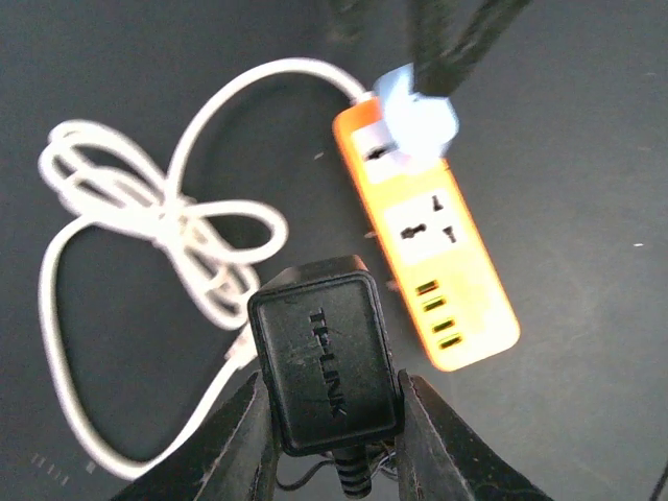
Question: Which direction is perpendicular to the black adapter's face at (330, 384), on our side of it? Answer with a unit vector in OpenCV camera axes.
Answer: [-0.02, -0.05, -1.00]

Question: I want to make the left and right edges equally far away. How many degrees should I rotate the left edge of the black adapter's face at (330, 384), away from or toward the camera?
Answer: turn it 2 deg toward the camera

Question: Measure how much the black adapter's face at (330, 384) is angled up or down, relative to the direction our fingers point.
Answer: 28 deg up

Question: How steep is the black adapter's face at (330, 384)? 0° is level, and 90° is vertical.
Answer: 6 deg

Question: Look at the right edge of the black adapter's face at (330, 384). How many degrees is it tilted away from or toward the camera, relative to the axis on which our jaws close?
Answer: 0 deg

